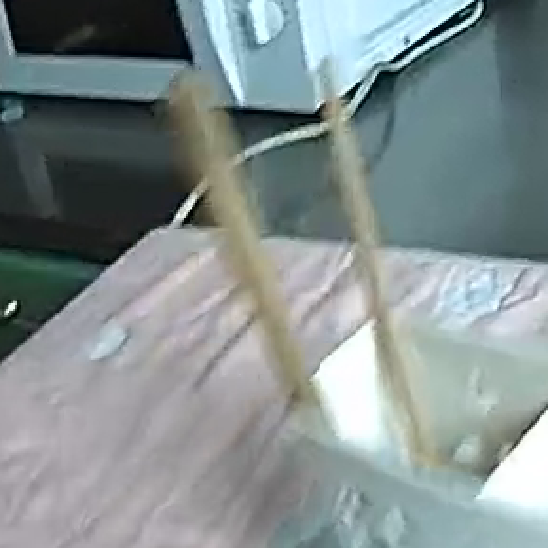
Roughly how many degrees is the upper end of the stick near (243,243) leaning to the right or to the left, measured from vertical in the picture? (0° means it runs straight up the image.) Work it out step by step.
Ends: upper (183,74); lower (309,410)
Result: 21 deg to the left.
